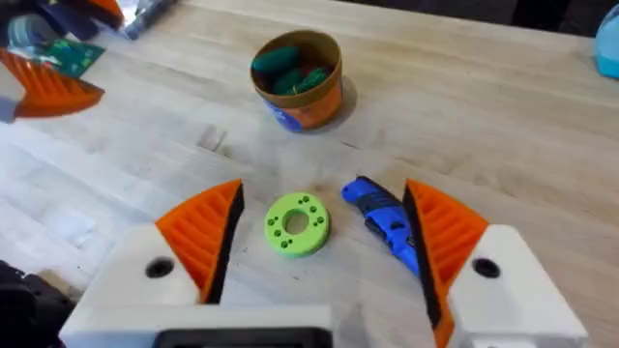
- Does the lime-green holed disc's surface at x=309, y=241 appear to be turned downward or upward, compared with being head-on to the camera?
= up
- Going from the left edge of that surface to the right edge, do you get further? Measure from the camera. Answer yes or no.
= no
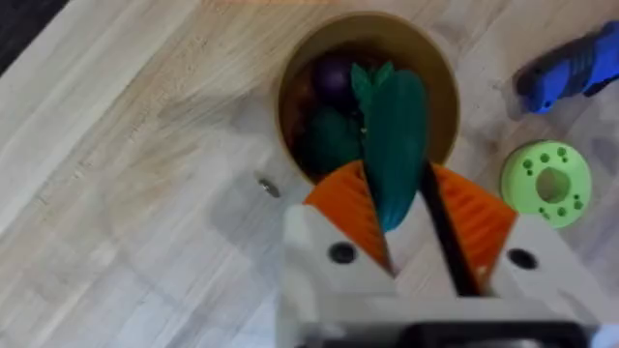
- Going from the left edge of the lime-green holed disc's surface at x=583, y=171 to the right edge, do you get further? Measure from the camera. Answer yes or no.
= yes
